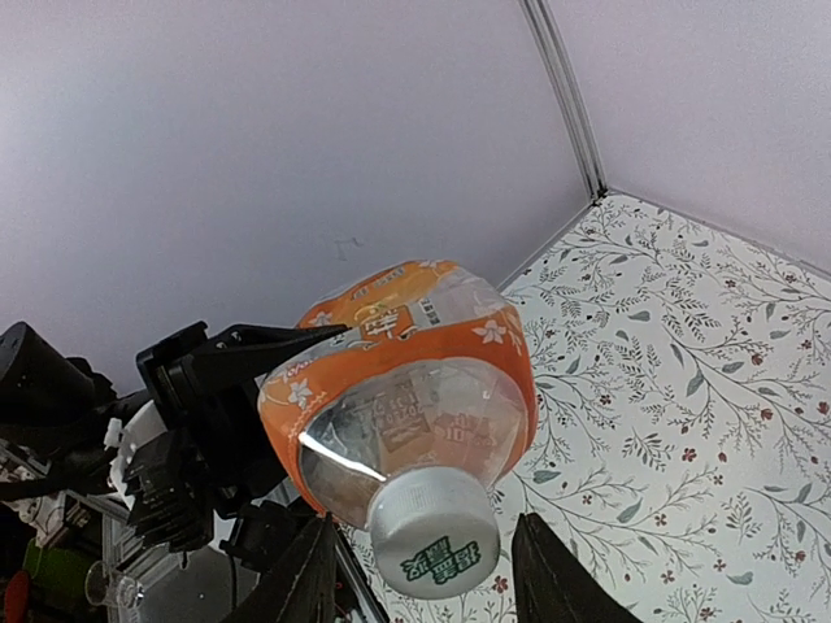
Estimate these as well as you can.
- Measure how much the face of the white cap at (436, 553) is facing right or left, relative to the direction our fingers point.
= right by 6°
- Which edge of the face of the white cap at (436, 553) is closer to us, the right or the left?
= left
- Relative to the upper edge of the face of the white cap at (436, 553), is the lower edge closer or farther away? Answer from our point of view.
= farther away
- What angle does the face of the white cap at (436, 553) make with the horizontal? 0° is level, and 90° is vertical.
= 61°
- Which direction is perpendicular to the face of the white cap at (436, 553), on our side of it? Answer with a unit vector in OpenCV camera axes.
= (0.10, 0.14, -0.99)
